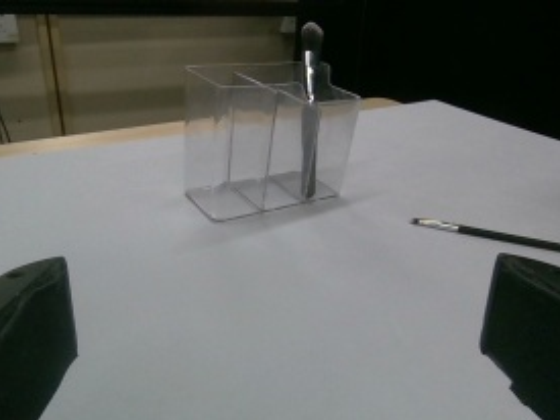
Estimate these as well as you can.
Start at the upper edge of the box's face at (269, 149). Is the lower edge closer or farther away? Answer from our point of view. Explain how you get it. Normal (right, down, forward): x=0.55, y=0.47, z=-0.69
Result: Farther away
